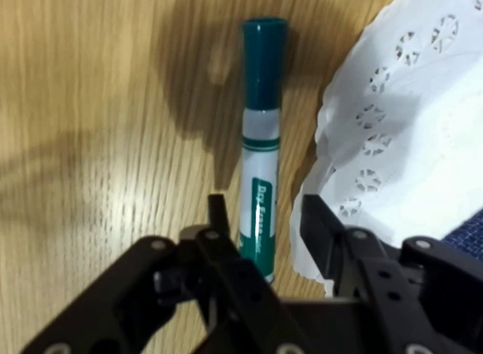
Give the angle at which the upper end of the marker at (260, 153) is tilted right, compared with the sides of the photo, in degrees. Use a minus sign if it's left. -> 2
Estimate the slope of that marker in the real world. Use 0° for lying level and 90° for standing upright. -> 4°
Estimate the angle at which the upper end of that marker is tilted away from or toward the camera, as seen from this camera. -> Toward by 22°
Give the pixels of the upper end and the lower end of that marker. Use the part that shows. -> (266, 17) and (255, 281)
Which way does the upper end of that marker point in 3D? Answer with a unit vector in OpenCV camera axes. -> x=0.02, y=-0.92, z=-0.39
